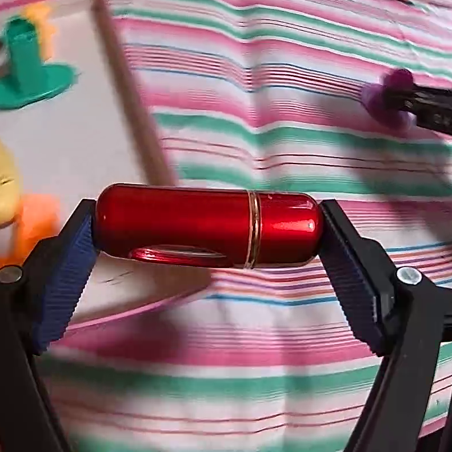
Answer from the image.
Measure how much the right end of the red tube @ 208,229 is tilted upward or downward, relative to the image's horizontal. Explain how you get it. Ends: right 322,233; left 94,216
Result: 4 degrees downward
